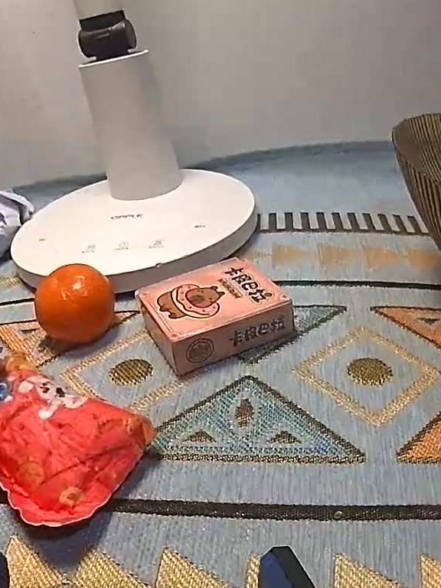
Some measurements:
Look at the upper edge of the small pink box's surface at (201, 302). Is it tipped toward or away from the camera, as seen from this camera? Away from the camera.
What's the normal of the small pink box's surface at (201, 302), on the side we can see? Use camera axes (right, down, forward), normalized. [-0.09, -0.83, -0.56]
